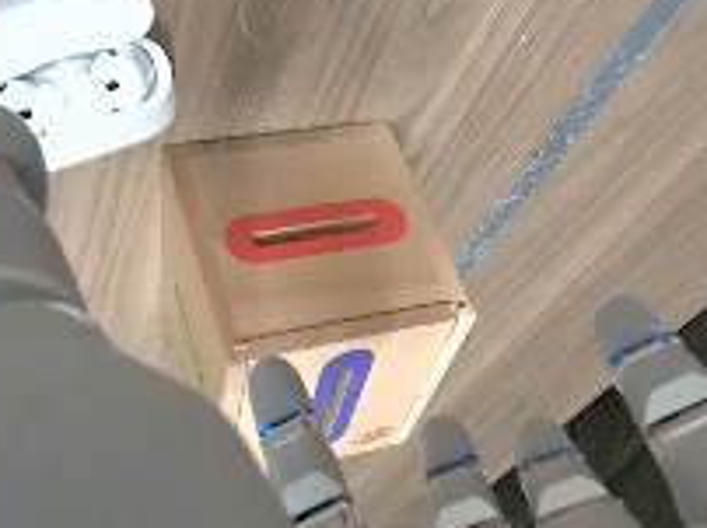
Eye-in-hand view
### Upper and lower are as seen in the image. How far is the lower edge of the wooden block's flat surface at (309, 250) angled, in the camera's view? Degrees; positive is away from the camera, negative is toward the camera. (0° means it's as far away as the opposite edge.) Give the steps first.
Normal (right, down, forward): [0.21, -0.62, -0.75]
Result: -40

